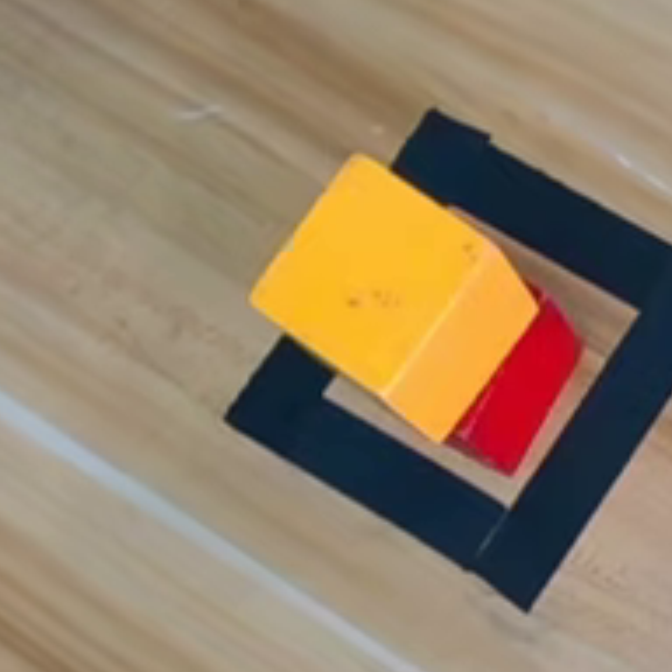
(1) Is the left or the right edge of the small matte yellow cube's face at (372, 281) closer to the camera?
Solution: The right edge.
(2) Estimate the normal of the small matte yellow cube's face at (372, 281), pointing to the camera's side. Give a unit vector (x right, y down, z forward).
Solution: (-0.42, -0.34, -0.84)
